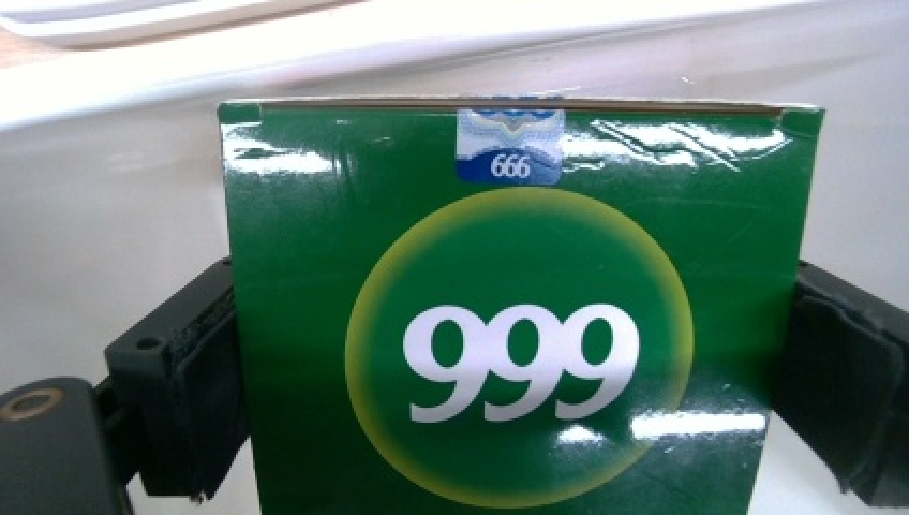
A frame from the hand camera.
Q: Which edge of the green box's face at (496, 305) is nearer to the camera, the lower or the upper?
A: The upper edge.
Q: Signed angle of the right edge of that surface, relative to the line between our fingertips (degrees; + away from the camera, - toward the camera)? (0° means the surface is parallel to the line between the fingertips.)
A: 2
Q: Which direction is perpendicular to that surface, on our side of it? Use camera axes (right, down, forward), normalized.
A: (0.04, 0.22, -0.98)
